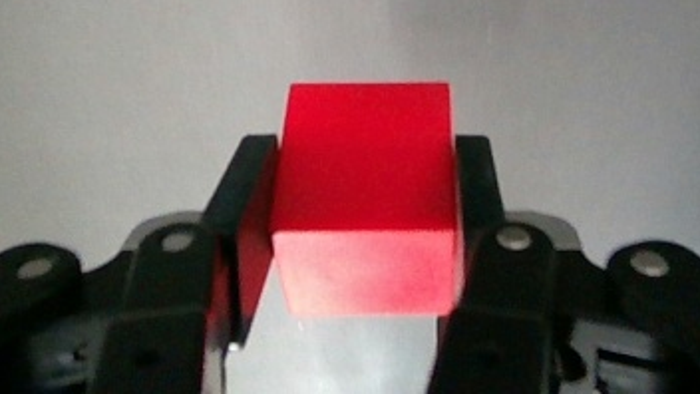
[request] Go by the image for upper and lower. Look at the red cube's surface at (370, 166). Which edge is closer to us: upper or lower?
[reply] Lower.
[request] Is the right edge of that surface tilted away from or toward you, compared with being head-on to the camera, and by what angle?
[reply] 5° toward.
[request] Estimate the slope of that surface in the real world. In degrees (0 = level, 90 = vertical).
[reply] 87°.
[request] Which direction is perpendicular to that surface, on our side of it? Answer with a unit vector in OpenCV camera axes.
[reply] [-0.09, -0.49, -0.87]
